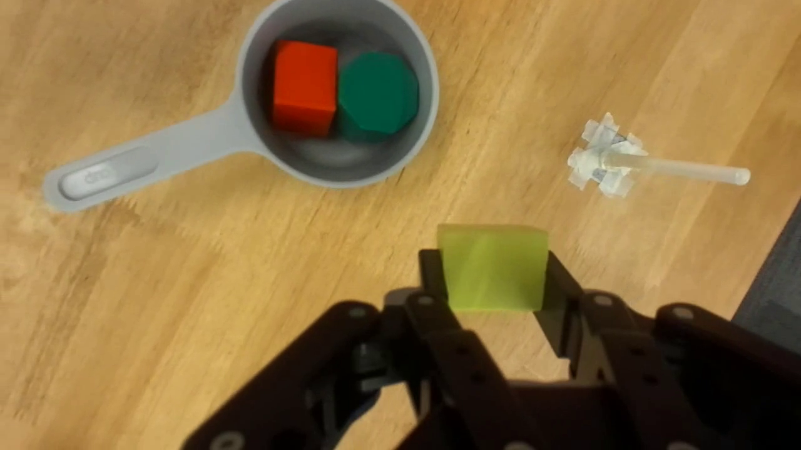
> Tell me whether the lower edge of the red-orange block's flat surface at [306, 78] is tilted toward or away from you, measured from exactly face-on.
Toward.
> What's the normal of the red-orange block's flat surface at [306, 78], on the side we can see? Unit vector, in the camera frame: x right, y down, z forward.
(0.30, -0.11, -0.95)
